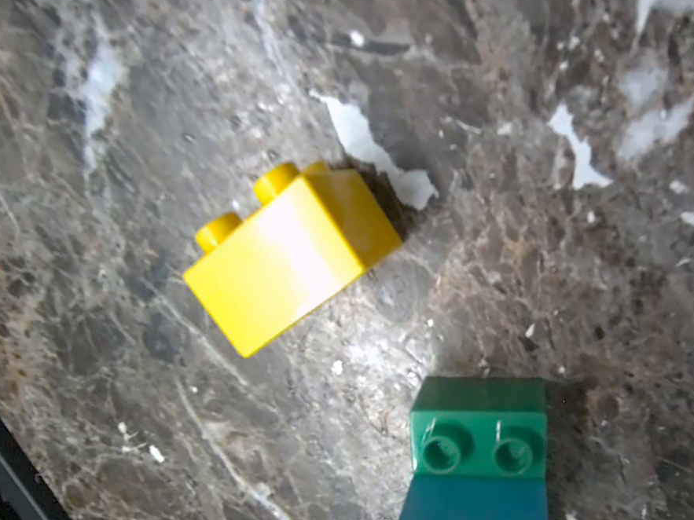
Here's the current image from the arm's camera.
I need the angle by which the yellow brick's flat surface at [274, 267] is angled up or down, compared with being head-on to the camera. 13 degrees down
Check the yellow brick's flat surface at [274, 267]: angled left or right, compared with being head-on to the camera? left
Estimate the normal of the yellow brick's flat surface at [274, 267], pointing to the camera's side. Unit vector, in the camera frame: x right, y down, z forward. x=-0.32, y=0.19, z=-0.93
